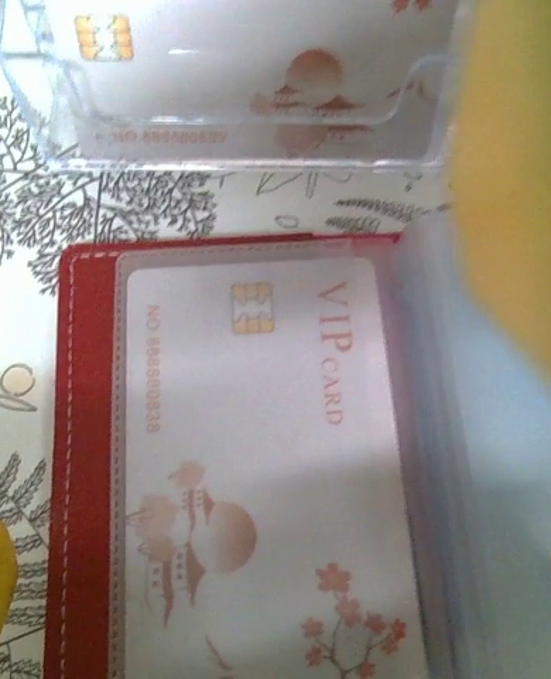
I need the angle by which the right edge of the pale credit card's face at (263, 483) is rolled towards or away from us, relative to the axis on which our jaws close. Away by 2°
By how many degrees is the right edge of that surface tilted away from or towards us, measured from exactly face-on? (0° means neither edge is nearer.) 0°
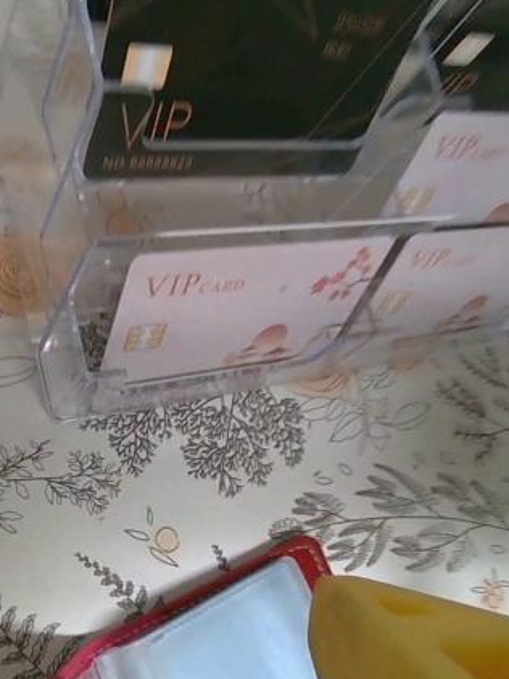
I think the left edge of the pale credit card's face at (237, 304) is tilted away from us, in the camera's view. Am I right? No
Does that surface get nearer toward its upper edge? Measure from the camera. Yes
